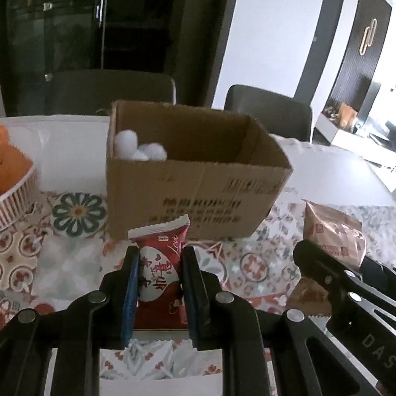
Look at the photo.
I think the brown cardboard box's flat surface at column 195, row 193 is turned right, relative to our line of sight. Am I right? Yes
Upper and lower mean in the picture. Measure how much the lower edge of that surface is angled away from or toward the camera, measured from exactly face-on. 47 degrees away from the camera
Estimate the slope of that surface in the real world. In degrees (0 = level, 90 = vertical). 89 degrees
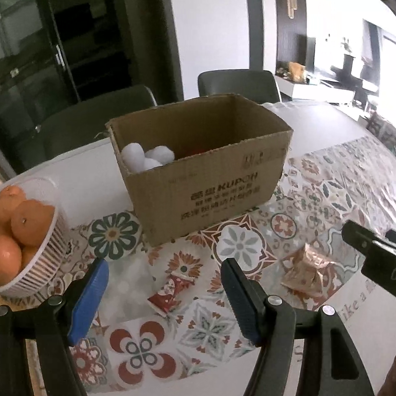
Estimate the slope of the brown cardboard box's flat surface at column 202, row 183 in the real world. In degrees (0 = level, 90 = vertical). 89 degrees
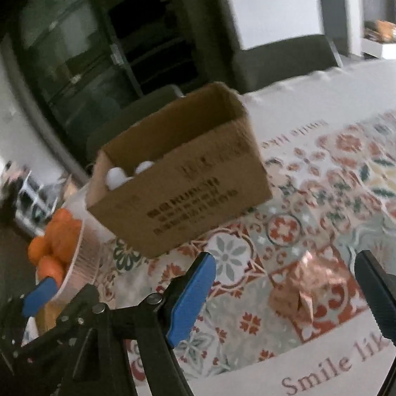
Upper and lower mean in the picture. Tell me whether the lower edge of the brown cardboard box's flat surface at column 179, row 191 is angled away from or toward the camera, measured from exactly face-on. Away from the camera
